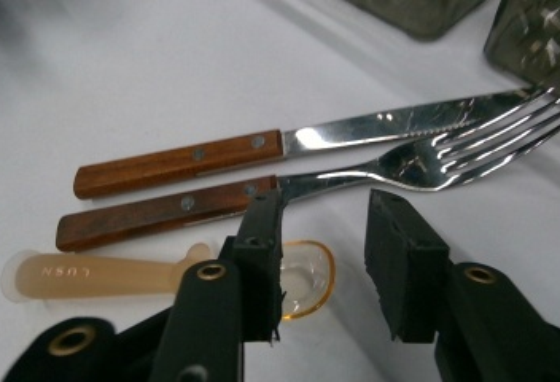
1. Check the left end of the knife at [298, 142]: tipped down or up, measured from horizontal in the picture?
down
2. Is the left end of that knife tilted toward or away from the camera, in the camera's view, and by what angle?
away from the camera by 3°
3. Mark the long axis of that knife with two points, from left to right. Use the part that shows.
[71, 184] and [539, 98]
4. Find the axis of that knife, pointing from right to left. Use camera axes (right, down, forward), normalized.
x=-0.98, y=0.17, z=0.11
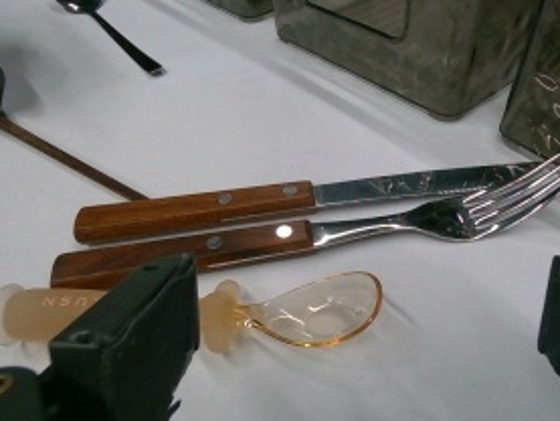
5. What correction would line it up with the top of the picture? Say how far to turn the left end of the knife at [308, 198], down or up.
turn it up by 7°
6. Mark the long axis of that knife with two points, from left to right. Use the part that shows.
[72, 228] and [539, 170]
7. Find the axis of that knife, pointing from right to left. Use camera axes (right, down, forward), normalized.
x=-0.99, y=0.13, z=-0.02
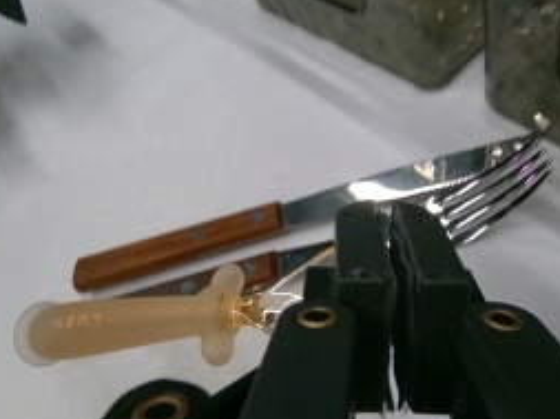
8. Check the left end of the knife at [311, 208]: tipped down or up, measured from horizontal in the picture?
down
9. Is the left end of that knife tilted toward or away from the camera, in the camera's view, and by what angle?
away from the camera by 11°
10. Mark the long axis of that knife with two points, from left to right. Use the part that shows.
[71, 276] and [541, 142]
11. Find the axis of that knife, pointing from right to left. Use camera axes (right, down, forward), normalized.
x=-0.94, y=0.27, z=0.21
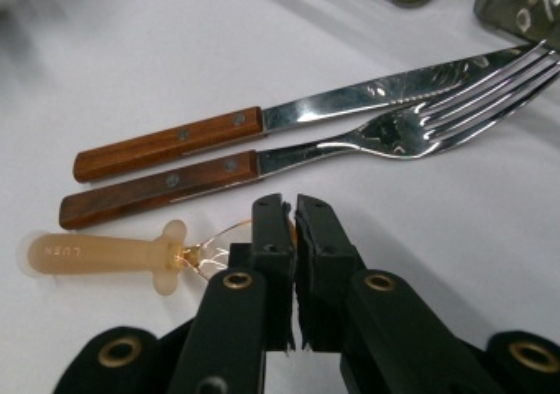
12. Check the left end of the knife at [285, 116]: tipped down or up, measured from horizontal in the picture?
down
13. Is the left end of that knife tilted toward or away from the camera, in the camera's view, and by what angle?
away from the camera by 7°
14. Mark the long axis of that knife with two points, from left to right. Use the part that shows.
[72, 169] and [538, 53]
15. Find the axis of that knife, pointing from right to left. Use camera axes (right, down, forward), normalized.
x=-0.97, y=0.19, z=0.14
